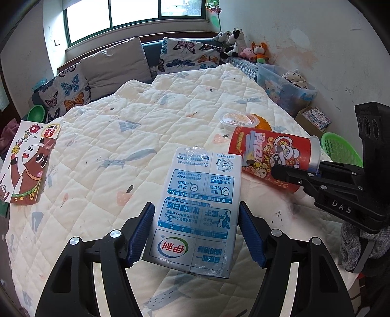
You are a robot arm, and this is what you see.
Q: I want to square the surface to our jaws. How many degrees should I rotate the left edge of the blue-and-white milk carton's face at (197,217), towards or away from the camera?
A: Turn it 2 degrees towards the camera
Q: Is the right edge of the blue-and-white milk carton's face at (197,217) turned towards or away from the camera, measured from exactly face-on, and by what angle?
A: 0 degrees
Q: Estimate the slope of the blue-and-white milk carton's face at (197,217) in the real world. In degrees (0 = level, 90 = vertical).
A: 4 degrees
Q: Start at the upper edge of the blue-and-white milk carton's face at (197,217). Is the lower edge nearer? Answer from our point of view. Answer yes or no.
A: Yes
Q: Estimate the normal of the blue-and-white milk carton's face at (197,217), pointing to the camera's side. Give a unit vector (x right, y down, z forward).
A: (-0.02, -0.58, -0.82)
